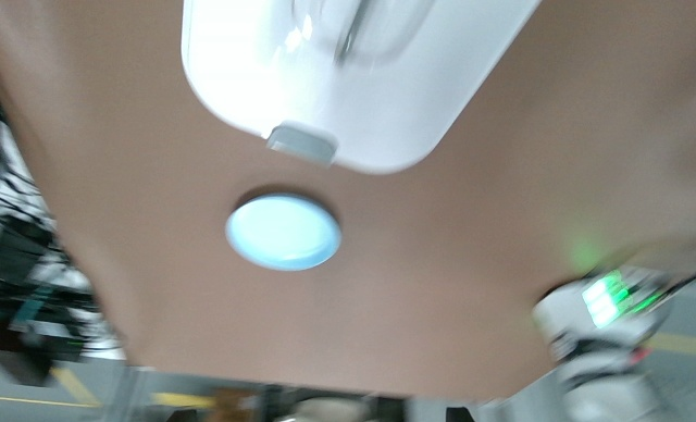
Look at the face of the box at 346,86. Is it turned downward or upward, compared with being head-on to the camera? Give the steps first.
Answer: Normal (right, down, forward): x=-0.01, y=0.71, z=-0.71
Result: downward
